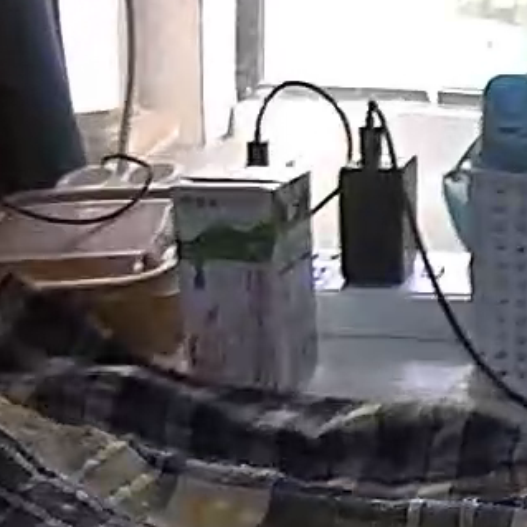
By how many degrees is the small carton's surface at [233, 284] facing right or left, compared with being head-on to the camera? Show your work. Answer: Normal (right, down, forward): x=-0.53, y=0.26, z=-0.81
Result: 35° left
